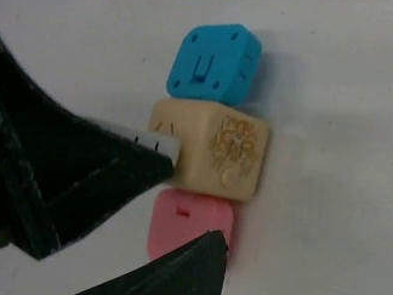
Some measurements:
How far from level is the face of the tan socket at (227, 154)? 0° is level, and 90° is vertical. 82 deg
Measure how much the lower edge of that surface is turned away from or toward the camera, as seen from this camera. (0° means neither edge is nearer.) away by 7 deg
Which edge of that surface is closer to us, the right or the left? left
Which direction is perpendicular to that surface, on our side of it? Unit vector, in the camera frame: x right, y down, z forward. (0.64, 0.08, -0.77)
